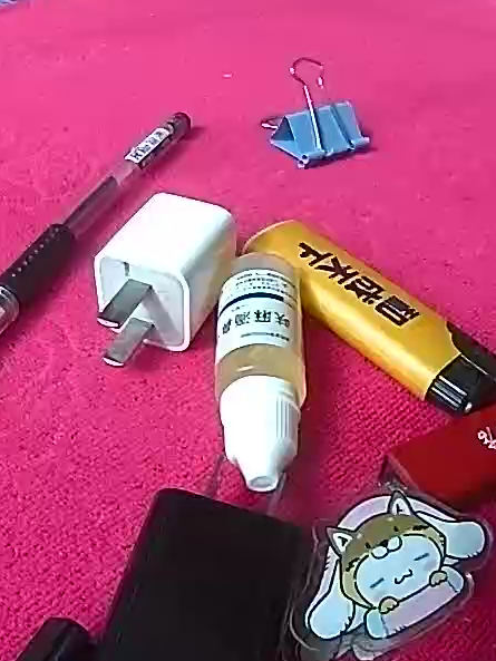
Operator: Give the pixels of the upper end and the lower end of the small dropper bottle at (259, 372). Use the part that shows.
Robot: (256, 253) and (265, 492)
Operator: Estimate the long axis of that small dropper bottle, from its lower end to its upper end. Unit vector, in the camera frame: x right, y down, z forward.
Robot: [-0.02, -0.83, 0.56]
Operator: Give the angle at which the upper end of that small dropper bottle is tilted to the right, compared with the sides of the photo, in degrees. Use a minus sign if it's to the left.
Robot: -2
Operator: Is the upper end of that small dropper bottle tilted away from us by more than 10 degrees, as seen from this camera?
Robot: Yes
